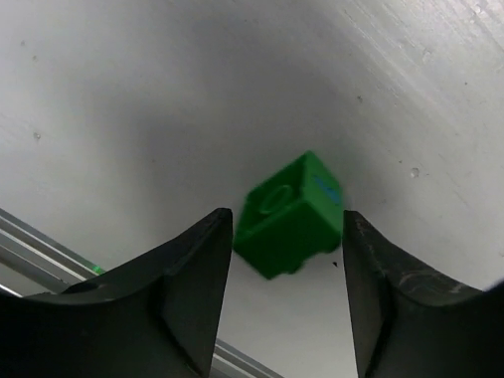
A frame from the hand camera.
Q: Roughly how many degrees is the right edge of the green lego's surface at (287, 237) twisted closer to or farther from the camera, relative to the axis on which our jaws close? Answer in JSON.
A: {"direction": "closer", "degrees": 3}
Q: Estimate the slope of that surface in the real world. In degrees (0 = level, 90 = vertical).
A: 1°.
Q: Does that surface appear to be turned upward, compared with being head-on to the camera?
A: No.
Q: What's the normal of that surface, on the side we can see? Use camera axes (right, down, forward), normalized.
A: [-0.17, 0.54, -0.83]
